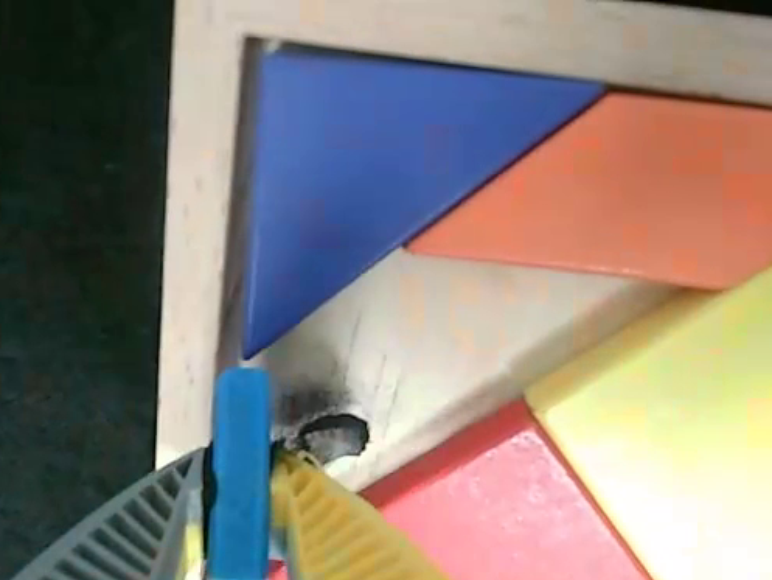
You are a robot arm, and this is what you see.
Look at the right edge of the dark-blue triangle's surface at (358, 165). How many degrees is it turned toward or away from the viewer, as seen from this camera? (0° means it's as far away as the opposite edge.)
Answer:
2° away
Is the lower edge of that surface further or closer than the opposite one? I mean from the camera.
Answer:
Further
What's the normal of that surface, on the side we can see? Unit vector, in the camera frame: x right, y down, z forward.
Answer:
(0.06, 0.34, -0.94)
